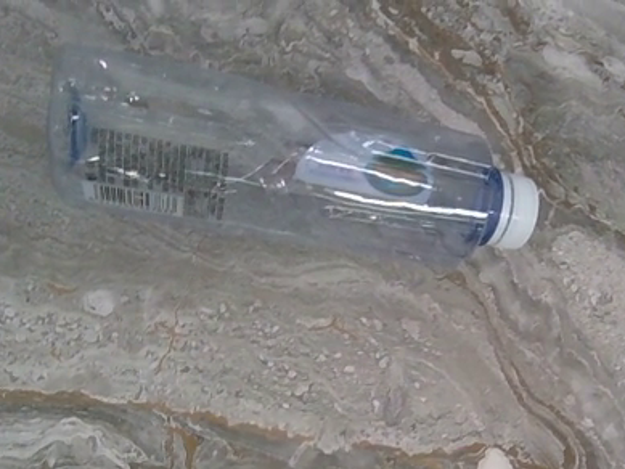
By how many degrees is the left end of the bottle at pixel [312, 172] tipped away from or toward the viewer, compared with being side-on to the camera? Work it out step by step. Ends: left [48, 112]; right [535, 222]
Axis, right to left (right, down, forward): [-0.96, -0.15, -0.24]
Result: toward the viewer by 15 degrees
